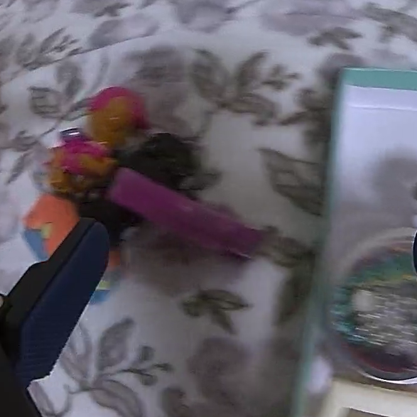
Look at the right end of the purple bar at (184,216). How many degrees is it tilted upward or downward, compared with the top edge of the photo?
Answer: downward by 25 degrees
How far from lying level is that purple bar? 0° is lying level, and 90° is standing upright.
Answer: 23 degrees
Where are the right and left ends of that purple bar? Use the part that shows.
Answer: (258,248) and (112,181)
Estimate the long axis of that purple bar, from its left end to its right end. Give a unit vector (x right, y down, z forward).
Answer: x=0.91, y=0.41, z=0.01
